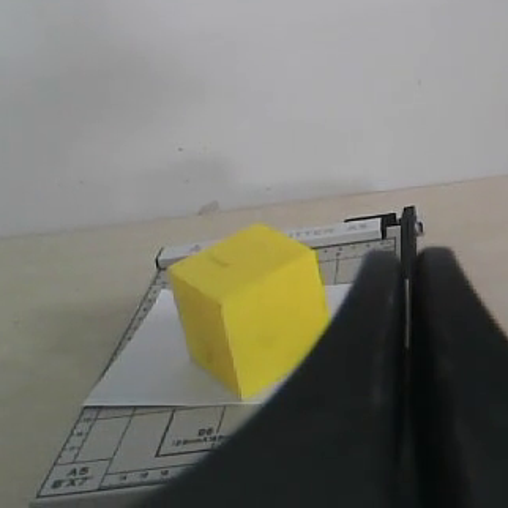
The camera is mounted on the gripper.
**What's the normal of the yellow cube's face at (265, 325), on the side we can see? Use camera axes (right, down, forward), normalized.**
(0.53, 0.33, -0.78)

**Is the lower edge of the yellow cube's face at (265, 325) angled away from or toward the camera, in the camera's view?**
away from the camera

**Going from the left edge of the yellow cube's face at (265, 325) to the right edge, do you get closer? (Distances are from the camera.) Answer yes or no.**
no

